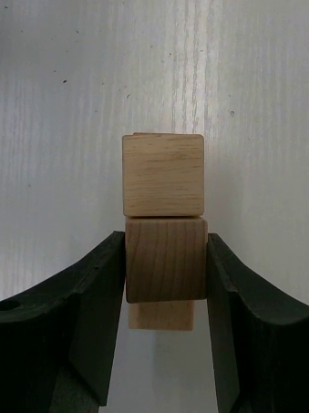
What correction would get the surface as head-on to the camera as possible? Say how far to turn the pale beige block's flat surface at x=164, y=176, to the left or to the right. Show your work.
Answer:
Normal (right, down, forward): x=-0.06, y=0.09, z=-0.99
Result: turn it 2° to the right
